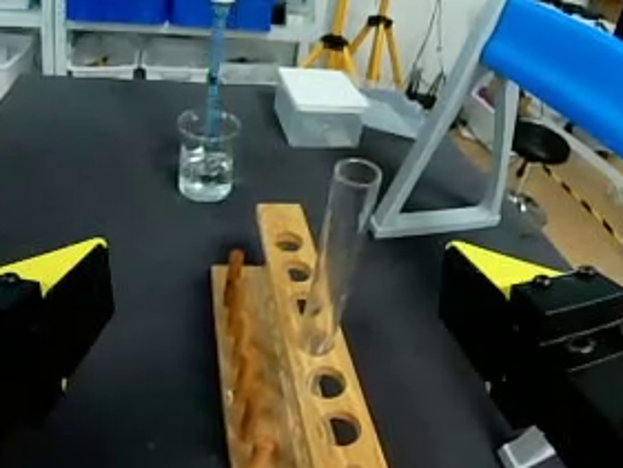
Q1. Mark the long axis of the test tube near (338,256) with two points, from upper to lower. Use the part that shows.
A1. (361,158) and (312,353)

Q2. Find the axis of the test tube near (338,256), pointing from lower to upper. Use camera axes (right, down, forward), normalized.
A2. (0.13, -0.73, -0.67)

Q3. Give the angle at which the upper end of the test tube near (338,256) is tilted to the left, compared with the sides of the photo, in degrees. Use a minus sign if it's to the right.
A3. -14

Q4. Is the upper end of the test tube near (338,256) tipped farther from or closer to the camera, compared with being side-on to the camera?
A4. Closer.

